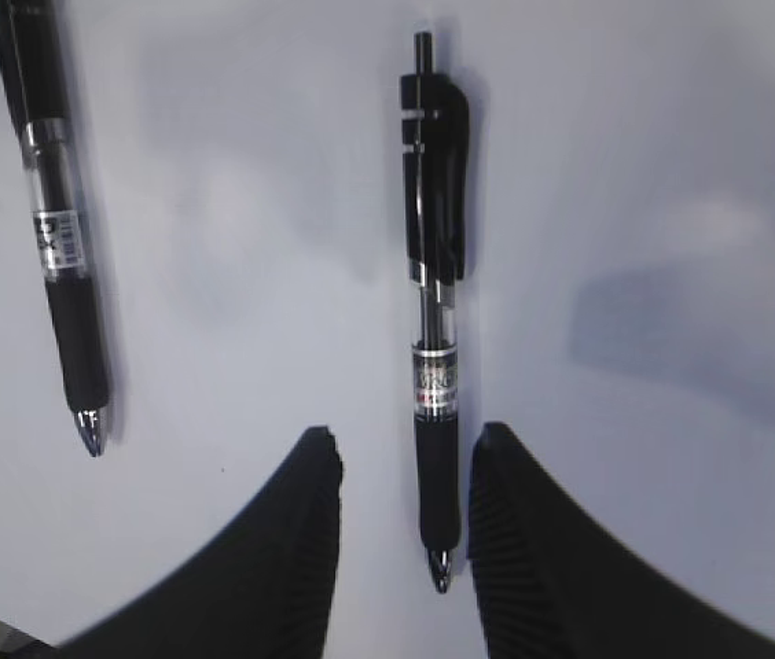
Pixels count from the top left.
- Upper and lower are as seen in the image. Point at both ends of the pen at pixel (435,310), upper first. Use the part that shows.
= (435,31) and (437,592)
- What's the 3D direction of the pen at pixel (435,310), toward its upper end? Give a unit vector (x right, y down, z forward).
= (-0.02, -0.94, -0.33)
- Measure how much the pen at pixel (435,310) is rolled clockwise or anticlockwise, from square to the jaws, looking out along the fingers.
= anticlockwise by 1 deg
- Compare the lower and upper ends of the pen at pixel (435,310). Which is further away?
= lower
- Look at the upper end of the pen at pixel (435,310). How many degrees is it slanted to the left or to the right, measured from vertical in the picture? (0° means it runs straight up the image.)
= 0 deg
